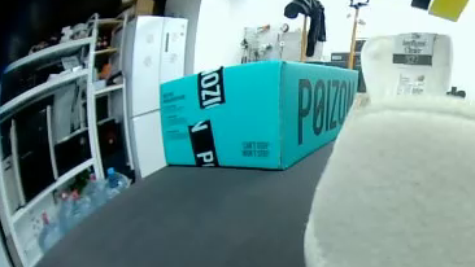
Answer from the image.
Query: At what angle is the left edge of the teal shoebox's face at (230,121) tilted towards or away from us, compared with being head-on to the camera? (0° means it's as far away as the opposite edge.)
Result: away by 39 degrees
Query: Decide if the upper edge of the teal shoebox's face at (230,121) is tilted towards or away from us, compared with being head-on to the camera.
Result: towards
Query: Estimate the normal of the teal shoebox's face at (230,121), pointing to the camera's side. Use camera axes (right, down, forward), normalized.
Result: (-0.60, 0.20, -0.78)
